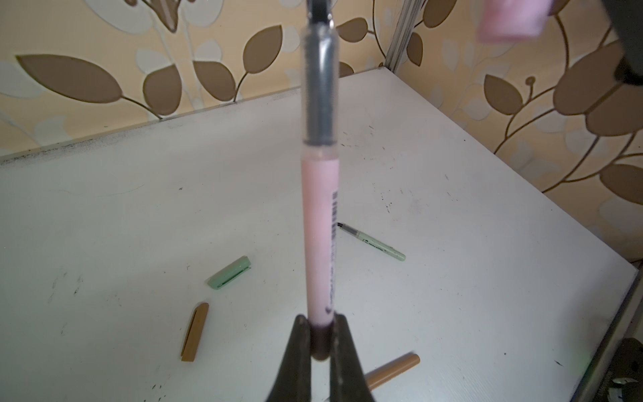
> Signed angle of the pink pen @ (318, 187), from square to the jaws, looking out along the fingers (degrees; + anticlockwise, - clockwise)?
1
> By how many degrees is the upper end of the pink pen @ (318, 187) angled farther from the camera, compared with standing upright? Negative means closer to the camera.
32
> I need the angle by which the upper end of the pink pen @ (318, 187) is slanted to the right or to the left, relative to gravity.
15° left
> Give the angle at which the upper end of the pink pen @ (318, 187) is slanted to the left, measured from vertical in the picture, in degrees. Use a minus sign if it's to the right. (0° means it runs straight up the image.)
1
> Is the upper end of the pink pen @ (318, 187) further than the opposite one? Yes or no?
No
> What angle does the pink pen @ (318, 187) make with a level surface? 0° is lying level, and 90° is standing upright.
55°
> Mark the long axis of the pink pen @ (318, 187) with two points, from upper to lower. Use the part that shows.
(315, 0) and (321, 359)
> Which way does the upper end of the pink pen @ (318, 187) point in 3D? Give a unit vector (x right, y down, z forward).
x=-0.01, y=-0.93, z=-0.37
